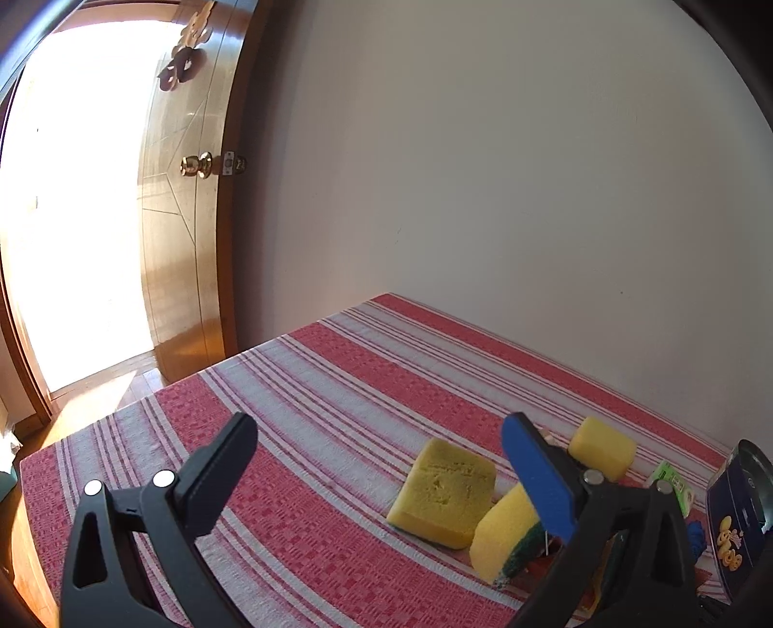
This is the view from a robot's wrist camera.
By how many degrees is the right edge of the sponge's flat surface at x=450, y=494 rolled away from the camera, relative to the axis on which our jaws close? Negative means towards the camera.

9

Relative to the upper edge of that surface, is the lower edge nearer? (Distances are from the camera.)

yes

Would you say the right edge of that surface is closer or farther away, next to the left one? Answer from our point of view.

farther away

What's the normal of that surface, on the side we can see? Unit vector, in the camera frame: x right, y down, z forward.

x=0.18, y=-0.89, z=-0.42

